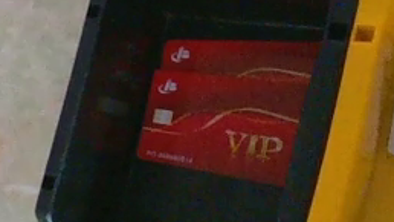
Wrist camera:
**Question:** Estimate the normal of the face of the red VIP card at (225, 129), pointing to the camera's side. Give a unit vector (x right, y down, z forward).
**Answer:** [-0.29, -0.19, -0.94]

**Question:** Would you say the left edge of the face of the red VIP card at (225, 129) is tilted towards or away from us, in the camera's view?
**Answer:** away from us

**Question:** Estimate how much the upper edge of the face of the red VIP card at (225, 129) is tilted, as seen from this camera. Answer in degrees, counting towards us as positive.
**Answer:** -10

